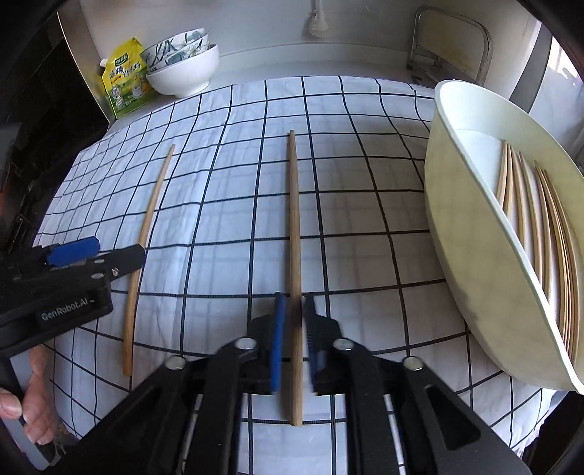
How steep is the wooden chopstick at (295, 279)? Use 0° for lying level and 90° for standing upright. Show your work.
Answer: Ends: lower (297, 426); upper (292, 130)
Axis, upper to lower (right, down, forward): x=0.01, y=0.87, z=-0.49
Up: x=-0.09, y=-0.49, z=-0.87
Result: 0°
